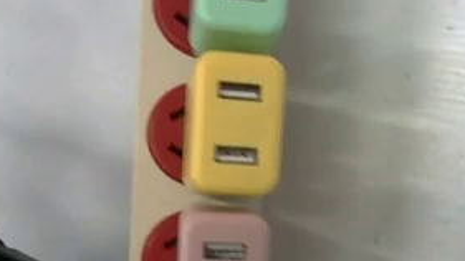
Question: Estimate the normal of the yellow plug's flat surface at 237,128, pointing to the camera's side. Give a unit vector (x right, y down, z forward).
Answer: (0.02, -0.08, -1.00)

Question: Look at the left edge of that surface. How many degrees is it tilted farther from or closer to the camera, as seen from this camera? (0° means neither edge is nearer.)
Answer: Closer by 2°.

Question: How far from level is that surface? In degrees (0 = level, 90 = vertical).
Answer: 40°.

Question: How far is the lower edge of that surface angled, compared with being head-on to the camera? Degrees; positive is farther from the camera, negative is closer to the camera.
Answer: -5

